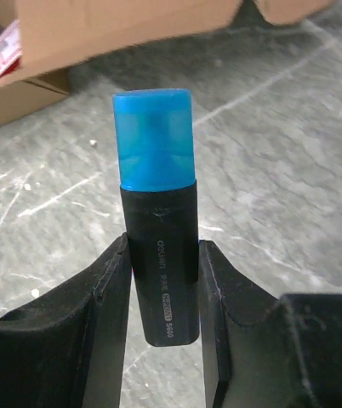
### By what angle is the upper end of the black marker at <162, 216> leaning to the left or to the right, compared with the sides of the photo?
to the left by 3 degrees

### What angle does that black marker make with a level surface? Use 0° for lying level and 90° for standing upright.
21 degrees

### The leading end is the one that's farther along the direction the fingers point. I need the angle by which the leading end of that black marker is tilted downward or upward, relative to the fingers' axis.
upward by 62 degrees

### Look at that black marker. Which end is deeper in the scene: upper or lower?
the lower end

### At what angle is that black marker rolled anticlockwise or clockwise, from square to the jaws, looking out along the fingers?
anticlockwise by 1 degree

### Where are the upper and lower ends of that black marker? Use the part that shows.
<156, 89> and <168, 346>

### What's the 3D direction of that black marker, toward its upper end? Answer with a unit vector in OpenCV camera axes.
x=-0.04, y=-0.93, z=-0.38

